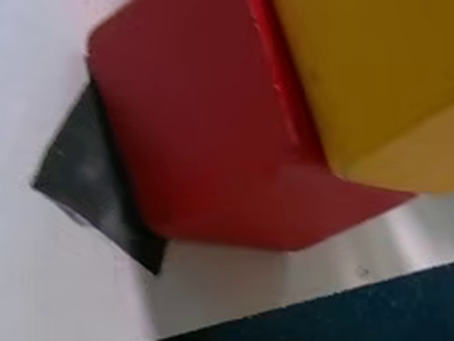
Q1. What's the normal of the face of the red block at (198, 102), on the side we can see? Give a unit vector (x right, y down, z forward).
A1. x=-0.71, y=-0.10, z=-0.70

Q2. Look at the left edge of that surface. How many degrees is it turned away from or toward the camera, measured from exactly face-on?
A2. away by 47°

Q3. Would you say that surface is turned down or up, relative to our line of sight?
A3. up

